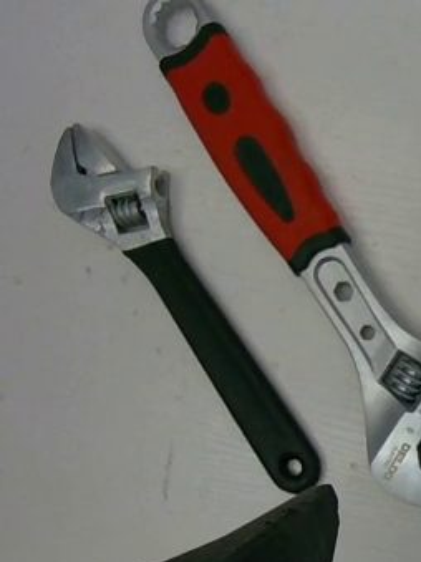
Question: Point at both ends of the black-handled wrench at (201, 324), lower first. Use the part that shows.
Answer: (311, 486) and (68, 128)

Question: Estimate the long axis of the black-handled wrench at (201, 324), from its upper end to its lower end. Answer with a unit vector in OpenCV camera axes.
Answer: [0.48, 0.81, -0.34]

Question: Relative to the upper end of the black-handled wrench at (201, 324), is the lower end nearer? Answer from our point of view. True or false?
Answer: true

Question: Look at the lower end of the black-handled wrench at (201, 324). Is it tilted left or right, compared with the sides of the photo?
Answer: right

